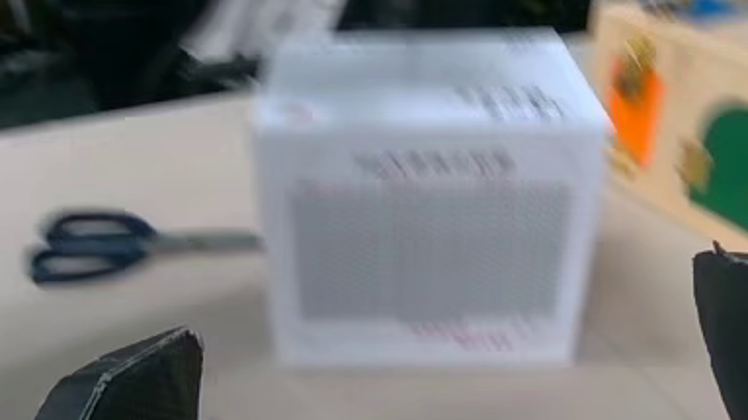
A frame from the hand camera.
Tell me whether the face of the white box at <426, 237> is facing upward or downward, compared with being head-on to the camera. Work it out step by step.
Normal (right, down, forward): (-0.05, 0.44, -0.90)
Result: Downward.
